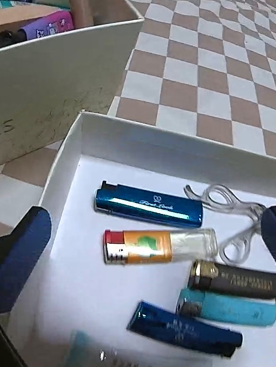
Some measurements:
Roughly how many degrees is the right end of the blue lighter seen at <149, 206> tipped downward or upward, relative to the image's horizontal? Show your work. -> Ends: right <202, 216>; left <95, 194>
Result: 12° downward
